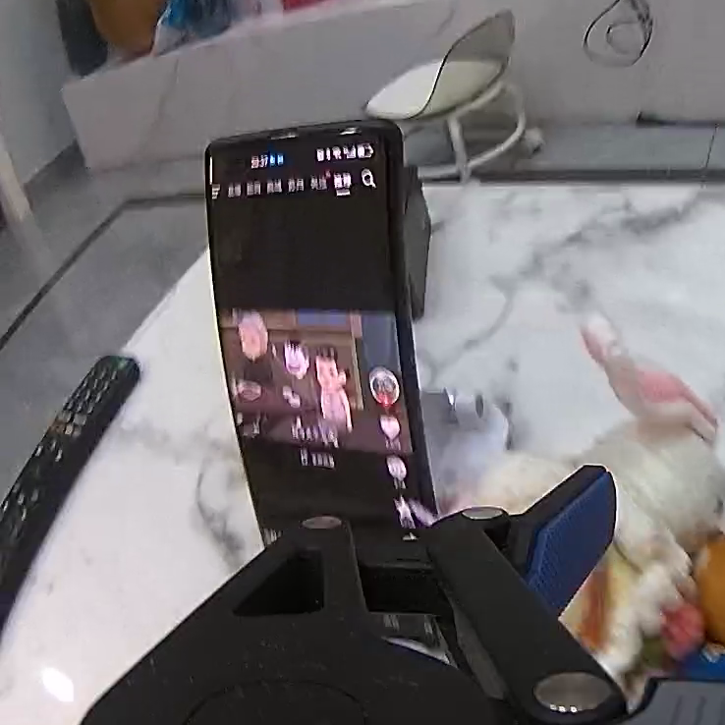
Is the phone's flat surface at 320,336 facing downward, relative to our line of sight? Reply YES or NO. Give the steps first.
Normal (right, down, forward): [-0.51, 0.28, -0.81]
Result: YES
